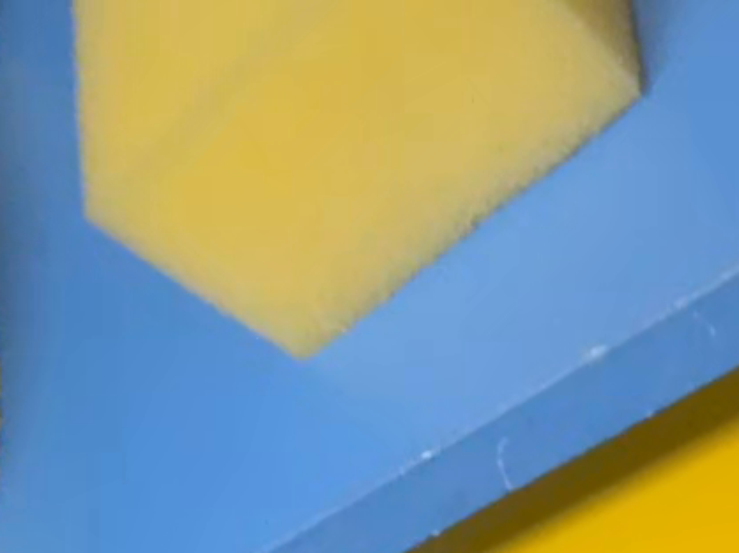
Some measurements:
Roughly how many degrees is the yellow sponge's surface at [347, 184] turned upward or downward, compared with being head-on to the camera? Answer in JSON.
{"direction": "down", "degrees": 39}
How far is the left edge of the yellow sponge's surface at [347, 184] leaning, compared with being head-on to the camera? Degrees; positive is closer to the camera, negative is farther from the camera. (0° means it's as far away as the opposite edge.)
-5
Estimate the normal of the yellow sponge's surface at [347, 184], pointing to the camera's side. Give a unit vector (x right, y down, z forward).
(-0.06, 0.66, -0.75)
